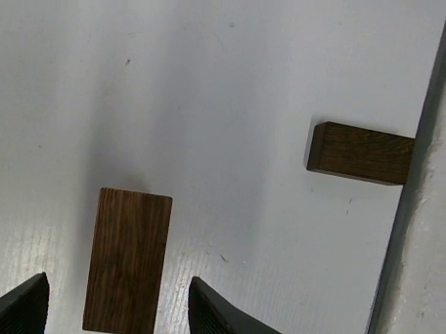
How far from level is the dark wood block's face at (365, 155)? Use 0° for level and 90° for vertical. 0°
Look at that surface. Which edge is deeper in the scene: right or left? right
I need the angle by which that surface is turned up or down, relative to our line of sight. up by 6°
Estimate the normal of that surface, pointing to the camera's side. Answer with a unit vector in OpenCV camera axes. x=0.28, y=-0.08, z=-0.96
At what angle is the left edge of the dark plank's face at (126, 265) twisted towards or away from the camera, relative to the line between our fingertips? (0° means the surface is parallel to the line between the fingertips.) towards by 3°
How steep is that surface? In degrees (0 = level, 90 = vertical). 1°
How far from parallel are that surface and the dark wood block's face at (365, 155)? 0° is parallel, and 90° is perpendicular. 1°
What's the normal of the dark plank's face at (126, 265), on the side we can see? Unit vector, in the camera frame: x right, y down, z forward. x=0.27, y=-0.09, z=-0.96
